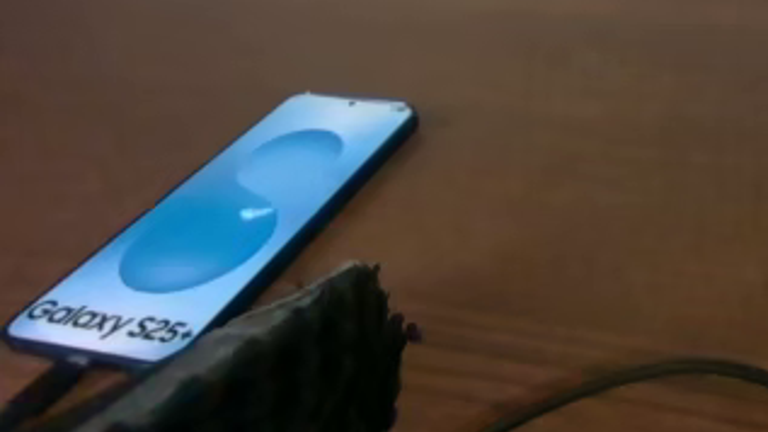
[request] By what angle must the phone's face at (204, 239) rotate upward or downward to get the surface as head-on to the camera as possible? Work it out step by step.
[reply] Normal (right, down, forward): x=-0.24, y=-0.74, z=-0.62
Result: Turn it downward by 52°.
